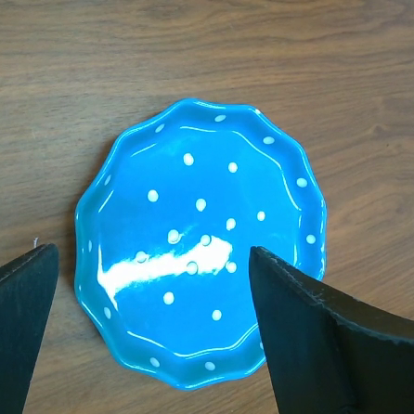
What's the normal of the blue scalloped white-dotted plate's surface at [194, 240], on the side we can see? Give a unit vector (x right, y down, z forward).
(0.49, 0.04, -0.87)
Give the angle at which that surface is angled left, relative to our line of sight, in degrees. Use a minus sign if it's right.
-27
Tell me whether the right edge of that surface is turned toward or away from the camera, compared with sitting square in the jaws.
away from the camera
